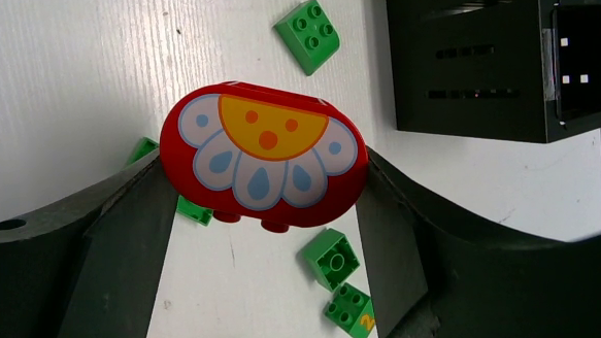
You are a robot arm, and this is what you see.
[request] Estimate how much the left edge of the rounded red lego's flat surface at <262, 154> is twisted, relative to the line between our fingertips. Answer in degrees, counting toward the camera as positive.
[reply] -2
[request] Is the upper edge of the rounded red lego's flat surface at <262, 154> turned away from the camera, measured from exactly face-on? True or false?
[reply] False
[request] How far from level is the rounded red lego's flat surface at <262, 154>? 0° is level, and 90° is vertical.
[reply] 31°
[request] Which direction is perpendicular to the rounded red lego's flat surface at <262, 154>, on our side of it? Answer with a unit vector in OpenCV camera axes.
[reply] x=0.01, y=0.26, z=-0.97
